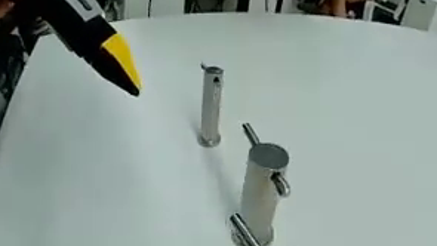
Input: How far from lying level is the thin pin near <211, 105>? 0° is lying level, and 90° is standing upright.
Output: 89 degrees.
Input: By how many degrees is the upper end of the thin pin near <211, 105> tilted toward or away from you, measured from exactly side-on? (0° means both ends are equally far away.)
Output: 32 degrees toward.
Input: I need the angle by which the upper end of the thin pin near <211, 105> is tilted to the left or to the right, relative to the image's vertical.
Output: 4 degrees right.
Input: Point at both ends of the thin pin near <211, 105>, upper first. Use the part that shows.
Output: <214, 65> and <208, 146>
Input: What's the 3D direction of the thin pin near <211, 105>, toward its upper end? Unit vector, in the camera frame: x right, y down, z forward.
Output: x=0.07, y=-0.82, z=-0.57
